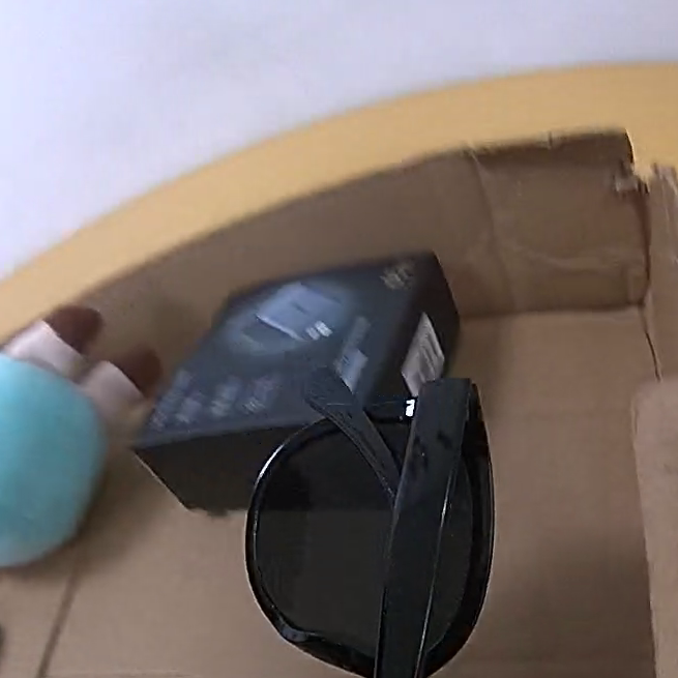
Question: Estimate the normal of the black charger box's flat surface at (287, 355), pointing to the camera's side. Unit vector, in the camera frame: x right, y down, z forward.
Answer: (-0.39, -0.77, -0.51)

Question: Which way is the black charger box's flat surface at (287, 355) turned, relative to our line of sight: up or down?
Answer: Up

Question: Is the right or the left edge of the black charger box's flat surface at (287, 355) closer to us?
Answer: Right

